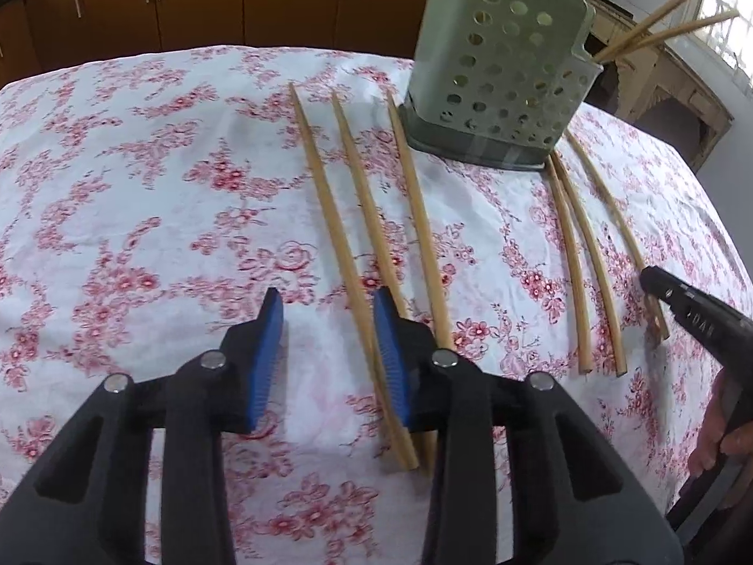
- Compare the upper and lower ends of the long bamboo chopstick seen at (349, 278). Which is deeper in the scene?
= The upper end.
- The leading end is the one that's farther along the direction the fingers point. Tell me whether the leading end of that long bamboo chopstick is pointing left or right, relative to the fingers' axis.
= Left.
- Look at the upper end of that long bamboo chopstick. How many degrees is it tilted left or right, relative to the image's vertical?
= Left by 17 degrees.
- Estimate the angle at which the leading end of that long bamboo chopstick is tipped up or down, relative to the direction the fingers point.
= Up by 37 degrees.
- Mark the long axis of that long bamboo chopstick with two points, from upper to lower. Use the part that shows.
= (291, 82) and (407, 471)
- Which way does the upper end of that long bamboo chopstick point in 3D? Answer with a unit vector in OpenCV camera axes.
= [-0.30, -0.87, 0.40]
